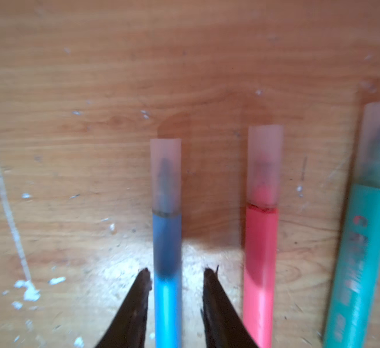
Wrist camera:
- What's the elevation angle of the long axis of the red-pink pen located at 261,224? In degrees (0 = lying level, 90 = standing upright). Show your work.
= Ends: upper 264,125; lower 257,346
Axis, lower to upper (right, down, forward): [-0.02, -0.99, -0.17]
Up: [0.00, 0.19, -0.98]
Result: 1°
